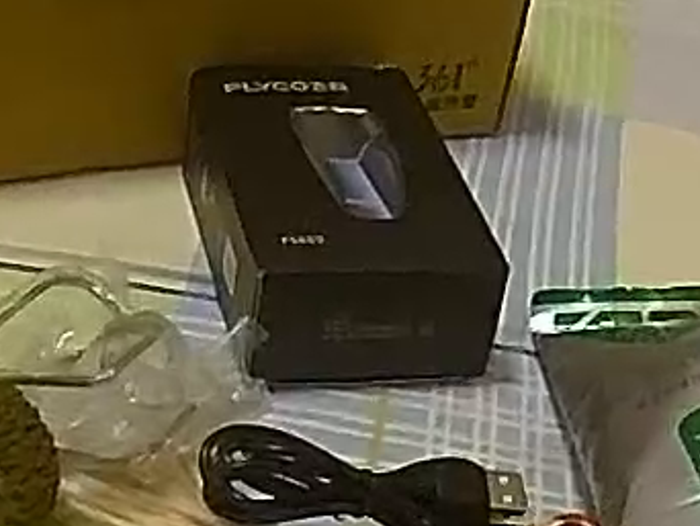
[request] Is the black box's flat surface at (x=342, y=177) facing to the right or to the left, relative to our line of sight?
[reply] right
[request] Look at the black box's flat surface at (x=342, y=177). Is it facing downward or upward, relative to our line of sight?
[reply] up
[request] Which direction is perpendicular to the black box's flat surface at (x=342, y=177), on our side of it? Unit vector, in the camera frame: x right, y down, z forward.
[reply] (0.16, -0.80, -0.58)
